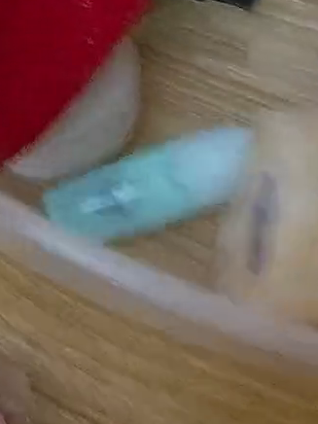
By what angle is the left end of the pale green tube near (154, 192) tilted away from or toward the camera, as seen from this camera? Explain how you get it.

Ends: left (44, 218); right (261, 160)
Axis, right to left (right, down, forward): [-0.95, 0.27, 0.14]
Result: away by 8 degrees

